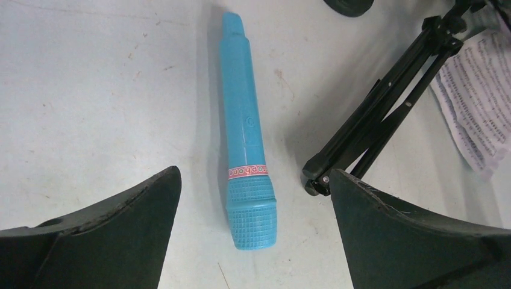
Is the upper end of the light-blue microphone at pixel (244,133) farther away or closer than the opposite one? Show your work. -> Ends: upper (231,11); lower (256,249)
Axis, lower to upper (right, down, forward): (-0.11, -0.96, 0.25)
Result: farther away
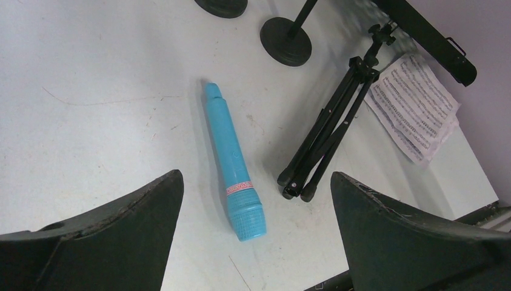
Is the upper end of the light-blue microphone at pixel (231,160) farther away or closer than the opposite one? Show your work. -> Ends: upper (208,83); lower (253,238)
Axis, lower to upper (right, down, forward): (-0.29, -0.89, 0.35)
Result: farther away
